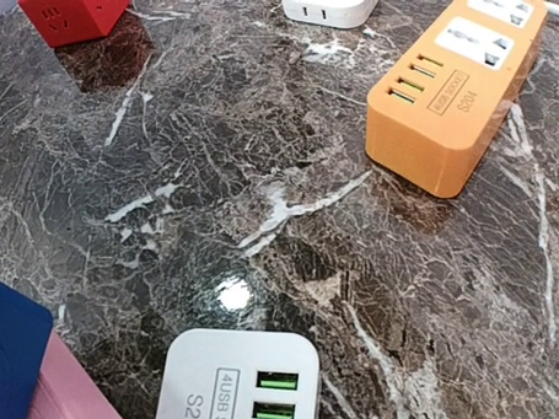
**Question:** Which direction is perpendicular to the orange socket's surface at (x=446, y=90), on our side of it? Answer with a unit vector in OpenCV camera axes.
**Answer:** (-0.12, -0.55, -0.82)

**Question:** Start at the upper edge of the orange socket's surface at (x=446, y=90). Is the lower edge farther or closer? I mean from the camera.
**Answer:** Closer

